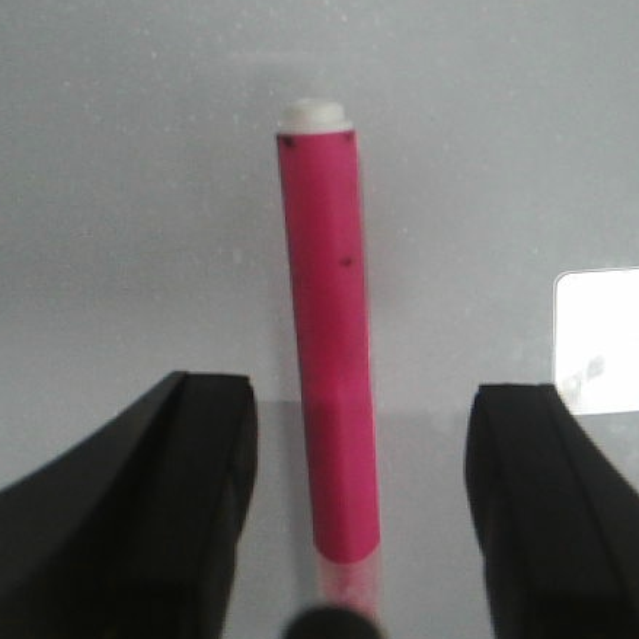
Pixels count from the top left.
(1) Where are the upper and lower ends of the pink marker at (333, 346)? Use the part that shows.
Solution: (314, 99) and (352, 617)
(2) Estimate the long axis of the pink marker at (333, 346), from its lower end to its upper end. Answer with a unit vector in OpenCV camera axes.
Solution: (-0.08, -0.93, -0.36)
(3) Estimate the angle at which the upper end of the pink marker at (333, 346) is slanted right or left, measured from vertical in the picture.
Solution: 4 degrees left.
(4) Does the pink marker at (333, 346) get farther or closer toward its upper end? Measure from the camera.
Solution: Closer.
